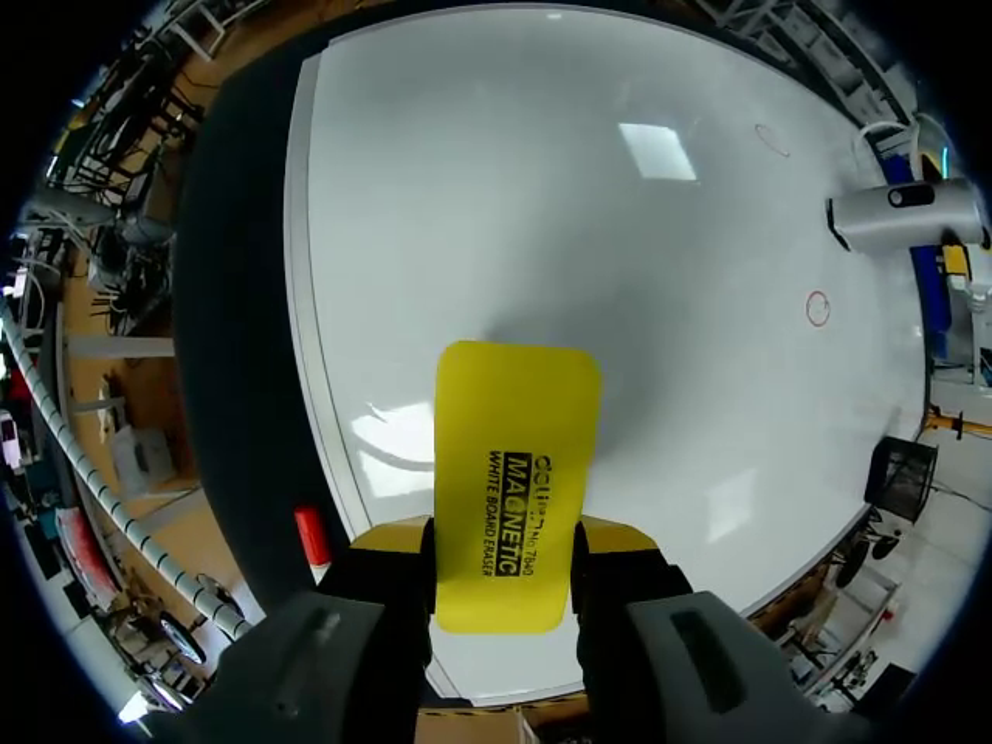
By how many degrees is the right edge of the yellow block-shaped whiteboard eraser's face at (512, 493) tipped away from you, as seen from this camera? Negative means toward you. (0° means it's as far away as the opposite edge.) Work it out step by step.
Normal (right, down, forward): [0.02, -0.01, -1.00]
Result: 4
